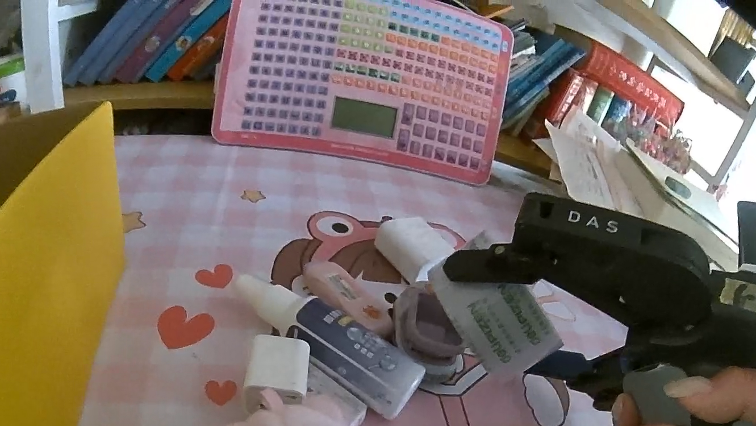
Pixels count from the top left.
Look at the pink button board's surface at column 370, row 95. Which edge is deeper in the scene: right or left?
the right edge
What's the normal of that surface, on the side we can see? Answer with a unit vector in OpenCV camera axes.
(0.23, 0.14, -0.96)
